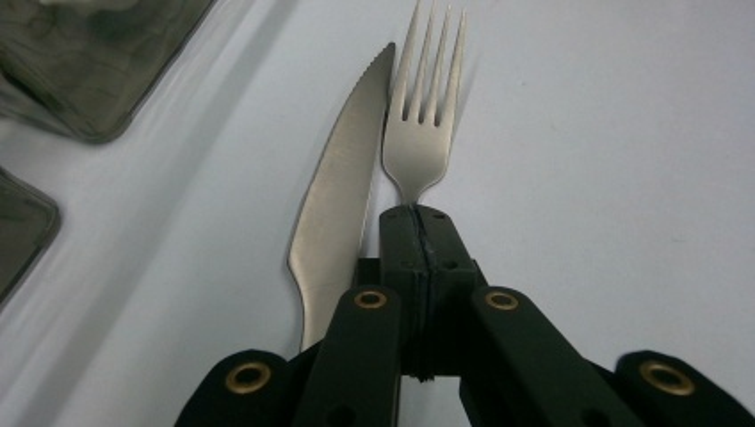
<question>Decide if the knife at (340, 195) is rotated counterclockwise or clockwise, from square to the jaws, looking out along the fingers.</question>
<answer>Clockwise</answer>
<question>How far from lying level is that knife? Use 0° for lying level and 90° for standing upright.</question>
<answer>0°</answer>
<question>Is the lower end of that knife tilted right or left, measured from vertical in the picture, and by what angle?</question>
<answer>Left by 14°</answer>
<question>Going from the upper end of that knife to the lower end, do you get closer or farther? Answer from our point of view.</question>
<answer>Closer</answer>
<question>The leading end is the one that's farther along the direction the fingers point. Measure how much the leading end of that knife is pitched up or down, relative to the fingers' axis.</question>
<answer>Up by 47°</answer>
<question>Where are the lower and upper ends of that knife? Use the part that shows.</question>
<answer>(301, 349) and (381, 40)</answer>
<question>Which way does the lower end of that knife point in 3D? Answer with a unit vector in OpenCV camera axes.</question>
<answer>(-0.19, 0.89, -0.41)</answer>
